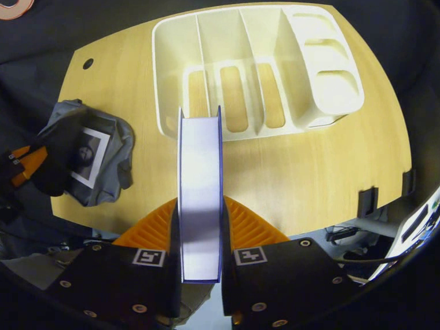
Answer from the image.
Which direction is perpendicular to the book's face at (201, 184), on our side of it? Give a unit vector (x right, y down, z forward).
[0.10, -0.07, -0.99]
